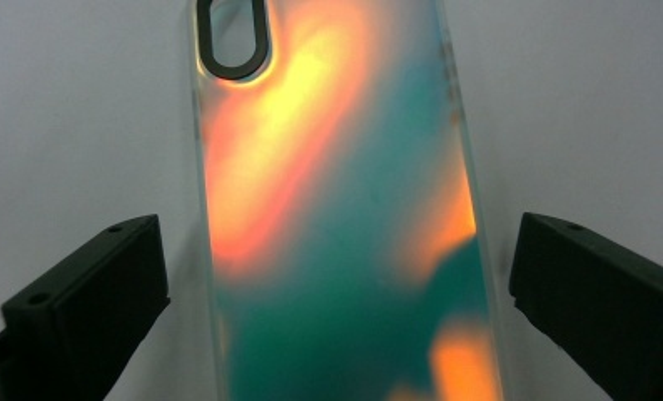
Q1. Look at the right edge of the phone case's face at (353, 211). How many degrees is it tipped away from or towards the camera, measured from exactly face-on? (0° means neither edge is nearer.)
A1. 5 degrees away

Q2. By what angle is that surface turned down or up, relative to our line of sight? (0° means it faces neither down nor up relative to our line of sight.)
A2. 5 degrees up

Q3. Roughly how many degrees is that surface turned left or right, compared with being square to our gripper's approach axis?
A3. 2 degrees left

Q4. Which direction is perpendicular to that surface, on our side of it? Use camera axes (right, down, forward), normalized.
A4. (0.03, -0.12, -0.99)

